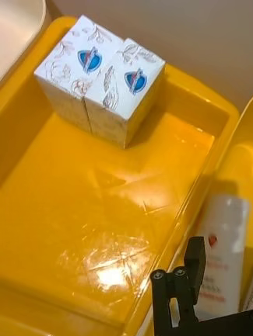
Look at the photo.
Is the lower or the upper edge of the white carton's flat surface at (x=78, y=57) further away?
The upper edge.

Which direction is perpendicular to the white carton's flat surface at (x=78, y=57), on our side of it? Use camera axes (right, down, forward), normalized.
x=-0.03, y=-0.18, z=-0.98

